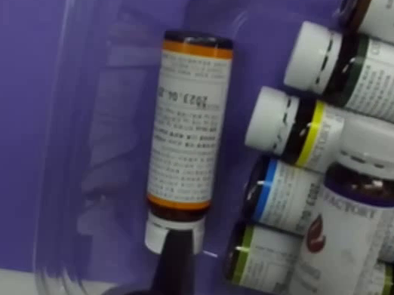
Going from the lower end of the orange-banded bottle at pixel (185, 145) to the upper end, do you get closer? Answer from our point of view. Yes.
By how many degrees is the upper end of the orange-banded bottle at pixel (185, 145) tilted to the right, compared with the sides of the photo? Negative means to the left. 7
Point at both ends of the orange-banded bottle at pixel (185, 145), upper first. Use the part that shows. (198, 32) and (172, 254)
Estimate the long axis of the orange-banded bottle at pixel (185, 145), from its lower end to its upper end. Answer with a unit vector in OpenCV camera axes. (0.12, -0.95, -0.28)
